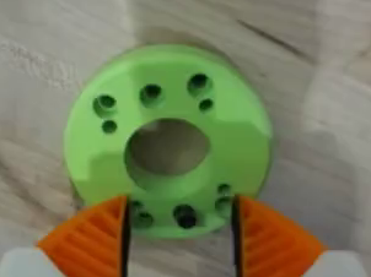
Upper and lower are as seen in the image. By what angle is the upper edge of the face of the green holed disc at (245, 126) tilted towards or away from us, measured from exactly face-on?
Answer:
23° towards us
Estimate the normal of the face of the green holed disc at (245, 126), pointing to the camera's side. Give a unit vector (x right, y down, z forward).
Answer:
[0.02, 0.42, -0.91]
